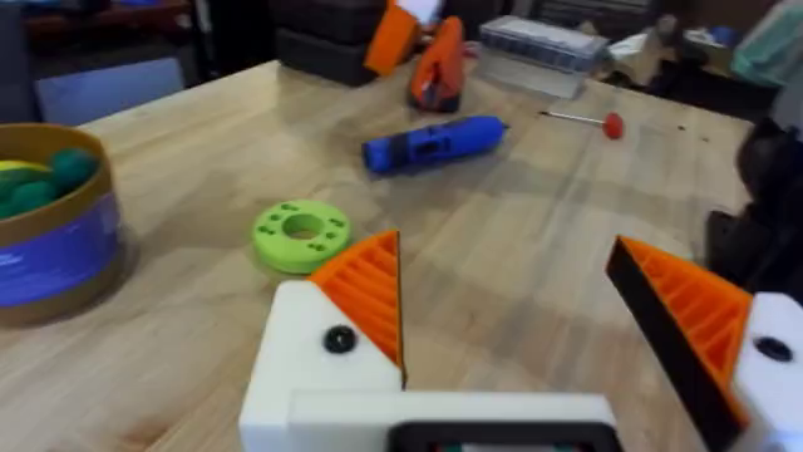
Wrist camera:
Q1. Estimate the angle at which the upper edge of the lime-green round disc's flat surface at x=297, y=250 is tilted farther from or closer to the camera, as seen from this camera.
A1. 48 degrees farther

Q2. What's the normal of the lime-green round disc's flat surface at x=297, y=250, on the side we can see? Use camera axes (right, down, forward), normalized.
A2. x=0.09, y=-0.78, z=-0.62

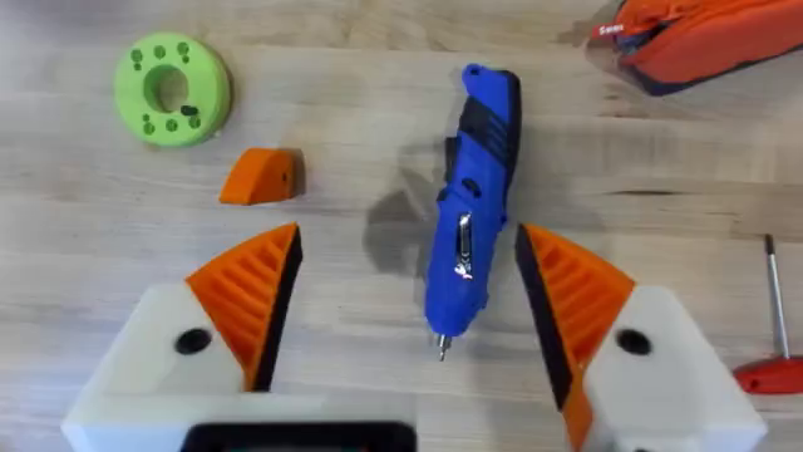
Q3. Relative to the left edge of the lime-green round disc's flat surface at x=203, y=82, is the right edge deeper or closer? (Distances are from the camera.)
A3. closer

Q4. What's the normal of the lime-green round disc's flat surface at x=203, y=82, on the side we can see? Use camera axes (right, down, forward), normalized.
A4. x=-0.08, y=0.11, z=-0.99

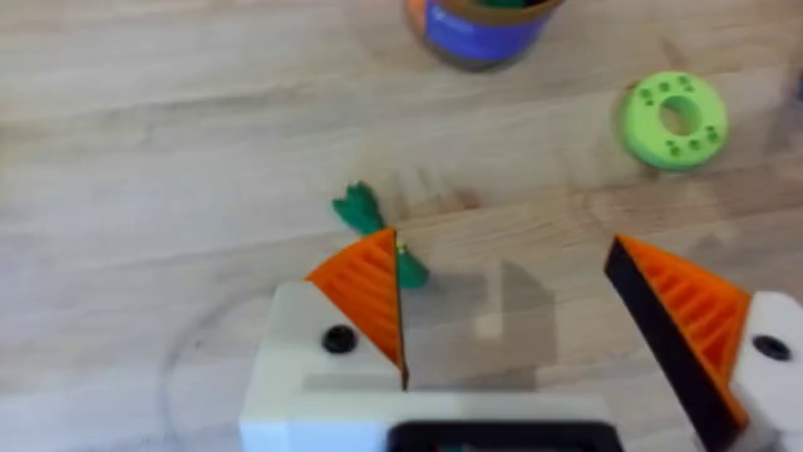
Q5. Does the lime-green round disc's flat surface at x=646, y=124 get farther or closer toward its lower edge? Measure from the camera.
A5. closer

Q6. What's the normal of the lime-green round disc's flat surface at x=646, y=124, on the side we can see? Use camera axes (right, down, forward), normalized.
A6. x=0.04, y=-0.20, z=-0.98

